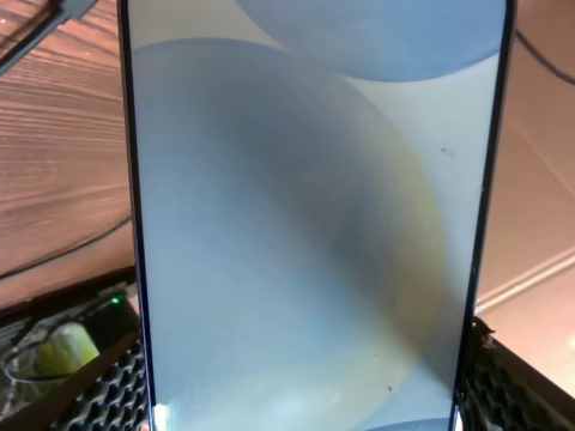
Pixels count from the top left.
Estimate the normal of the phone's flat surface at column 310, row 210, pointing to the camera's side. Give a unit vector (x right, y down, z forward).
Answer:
[-0.02, 0.22, -0.98]
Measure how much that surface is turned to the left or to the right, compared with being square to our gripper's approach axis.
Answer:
1° to the left
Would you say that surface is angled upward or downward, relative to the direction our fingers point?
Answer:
upward
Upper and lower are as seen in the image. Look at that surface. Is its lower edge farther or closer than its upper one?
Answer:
farther
